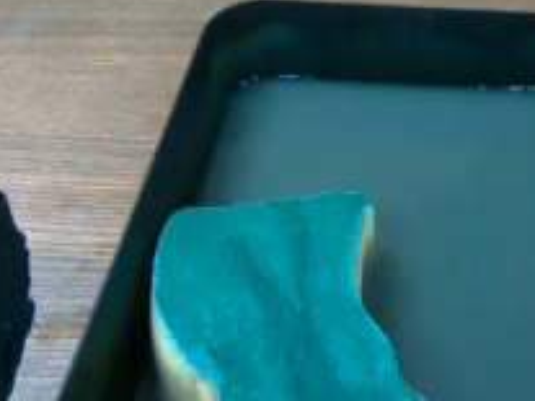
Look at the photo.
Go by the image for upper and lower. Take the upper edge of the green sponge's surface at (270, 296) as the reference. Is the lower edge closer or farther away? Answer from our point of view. Closer.
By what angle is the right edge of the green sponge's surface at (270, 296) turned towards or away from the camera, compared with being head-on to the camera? Towards the camera by 1 degree.
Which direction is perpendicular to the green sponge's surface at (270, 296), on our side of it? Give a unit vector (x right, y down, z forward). [-0.01, -0.66, -0.75]
